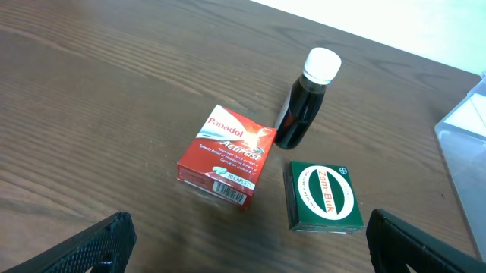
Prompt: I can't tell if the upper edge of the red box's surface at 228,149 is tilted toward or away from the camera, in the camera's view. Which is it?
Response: away

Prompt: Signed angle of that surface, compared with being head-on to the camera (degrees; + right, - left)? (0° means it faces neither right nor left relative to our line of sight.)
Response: 11

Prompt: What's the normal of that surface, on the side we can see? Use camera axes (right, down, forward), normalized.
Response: x=0.20, y=-0.62, z=-0.76

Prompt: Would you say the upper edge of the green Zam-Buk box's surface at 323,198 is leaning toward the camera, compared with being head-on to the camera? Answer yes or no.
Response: no

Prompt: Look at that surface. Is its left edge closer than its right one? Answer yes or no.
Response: yes

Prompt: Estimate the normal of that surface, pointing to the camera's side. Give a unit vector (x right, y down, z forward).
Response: x=0.19, y=-0.61, z=-0.77

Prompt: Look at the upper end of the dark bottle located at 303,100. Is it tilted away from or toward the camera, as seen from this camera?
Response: toward

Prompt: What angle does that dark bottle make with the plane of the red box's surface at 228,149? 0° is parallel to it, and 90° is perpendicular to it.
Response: 80 degrees

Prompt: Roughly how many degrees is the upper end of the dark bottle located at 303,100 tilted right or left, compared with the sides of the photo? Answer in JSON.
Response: {"direction": "right", "degrees": 26}

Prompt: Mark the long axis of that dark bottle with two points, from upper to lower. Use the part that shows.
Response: 328,49 and 280,147

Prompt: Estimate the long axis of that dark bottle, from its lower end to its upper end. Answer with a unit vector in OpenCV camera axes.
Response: x=0.25, y=-0.73, z=-0.64

